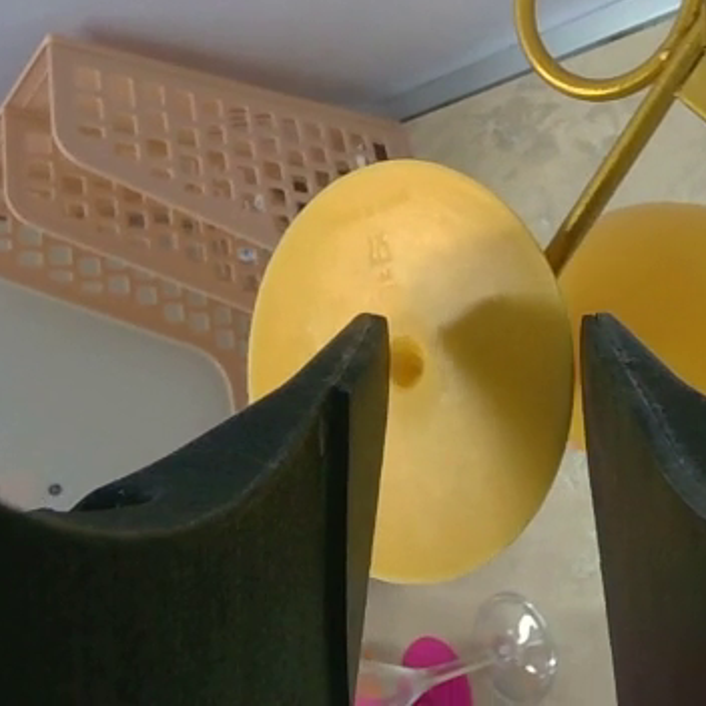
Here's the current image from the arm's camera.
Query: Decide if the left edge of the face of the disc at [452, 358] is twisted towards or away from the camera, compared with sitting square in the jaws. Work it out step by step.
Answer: Normal (right, down, forward): (-0.62, 0.04, -0.78)
Line between the fingertips: (0.99, 0.01, -0.16)
Result: away from the camera
